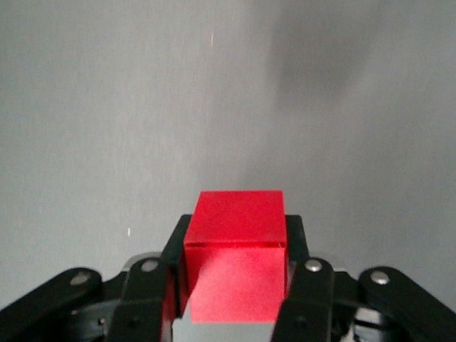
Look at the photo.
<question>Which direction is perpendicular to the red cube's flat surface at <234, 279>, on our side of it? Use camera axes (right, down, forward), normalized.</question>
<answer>[-0.08, 0.38, -0.92]</answer>
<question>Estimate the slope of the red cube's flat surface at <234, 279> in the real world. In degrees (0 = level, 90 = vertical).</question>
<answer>6 degrees.</answer>
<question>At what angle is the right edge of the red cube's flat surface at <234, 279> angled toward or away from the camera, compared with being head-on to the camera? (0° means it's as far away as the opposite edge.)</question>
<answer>4 degrees toward the camera.</answer>
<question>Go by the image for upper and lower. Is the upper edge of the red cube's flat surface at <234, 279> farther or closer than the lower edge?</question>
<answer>Closer.</answer>
